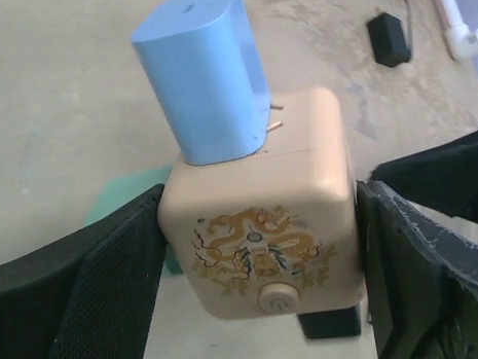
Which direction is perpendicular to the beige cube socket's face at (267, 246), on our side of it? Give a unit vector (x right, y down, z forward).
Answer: (-0.12, 0.57, -0.82)
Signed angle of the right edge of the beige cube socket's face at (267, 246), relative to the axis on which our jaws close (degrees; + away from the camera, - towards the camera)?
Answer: -1
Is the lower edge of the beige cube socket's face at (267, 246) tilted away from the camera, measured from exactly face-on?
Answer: yes
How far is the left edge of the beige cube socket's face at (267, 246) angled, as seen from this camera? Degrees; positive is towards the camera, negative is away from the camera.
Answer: -5
